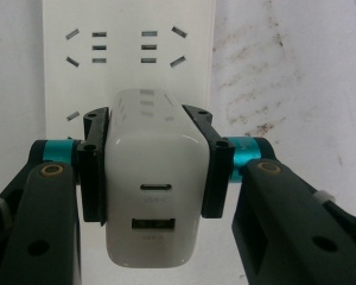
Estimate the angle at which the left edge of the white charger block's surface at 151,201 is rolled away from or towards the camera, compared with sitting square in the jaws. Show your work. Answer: Normal (right, down, forward): x=0.16, y=0.35, z=-0.92
Line between the fingertips: x=0.98, y=0.01, z=0.21
Result: 2° away from the camera
